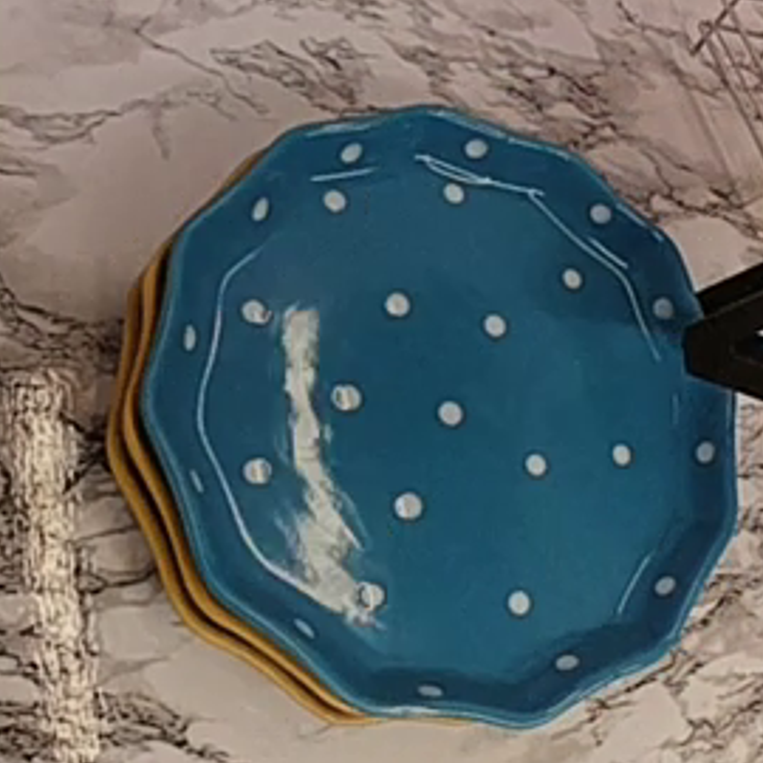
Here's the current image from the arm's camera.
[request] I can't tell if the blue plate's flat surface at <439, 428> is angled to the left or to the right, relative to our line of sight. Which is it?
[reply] Right.
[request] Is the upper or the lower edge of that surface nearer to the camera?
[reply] Lower.
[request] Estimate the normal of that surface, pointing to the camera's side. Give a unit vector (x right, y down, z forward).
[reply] (0.33, -0.29, -0.89)
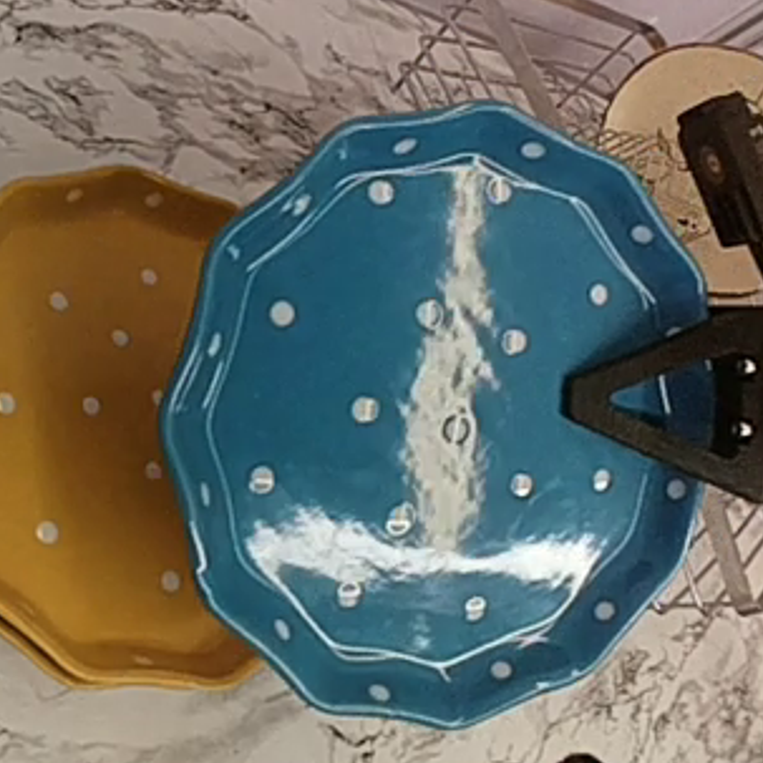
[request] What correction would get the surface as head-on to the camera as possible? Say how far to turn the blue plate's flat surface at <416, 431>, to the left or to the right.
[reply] Turn it 25° left.
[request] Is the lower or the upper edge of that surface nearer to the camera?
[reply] Upper.
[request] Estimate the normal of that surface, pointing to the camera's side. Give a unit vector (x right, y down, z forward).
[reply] (0.39, 0.07, -0.92)
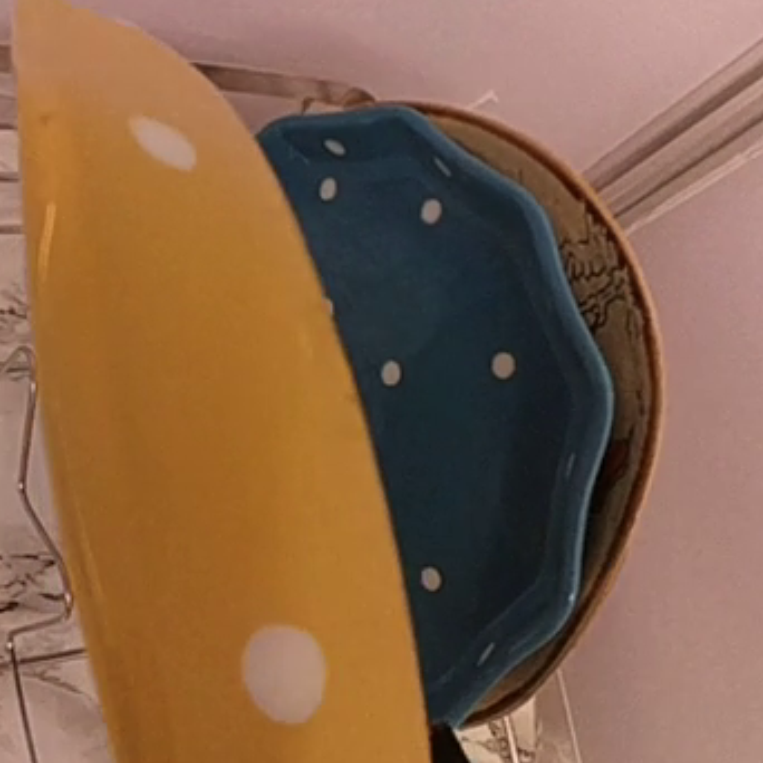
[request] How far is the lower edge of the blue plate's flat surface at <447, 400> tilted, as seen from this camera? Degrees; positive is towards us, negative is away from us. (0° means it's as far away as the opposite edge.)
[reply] -1
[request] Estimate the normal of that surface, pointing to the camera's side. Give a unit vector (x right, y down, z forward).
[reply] (-0.64, 0.00, -0.77)
